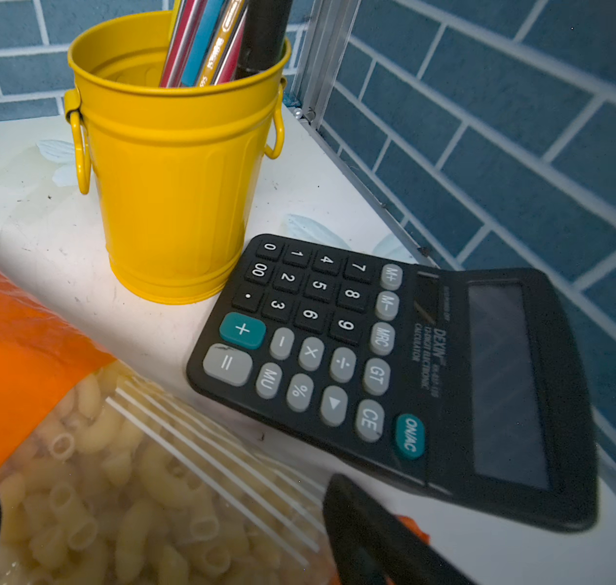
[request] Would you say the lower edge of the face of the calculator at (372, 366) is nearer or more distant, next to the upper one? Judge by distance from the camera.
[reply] Nearer
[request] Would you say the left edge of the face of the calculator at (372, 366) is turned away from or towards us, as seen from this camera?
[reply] Towards us
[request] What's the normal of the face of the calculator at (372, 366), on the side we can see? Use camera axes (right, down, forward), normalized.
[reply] (0.20, -0.68, -0.70)
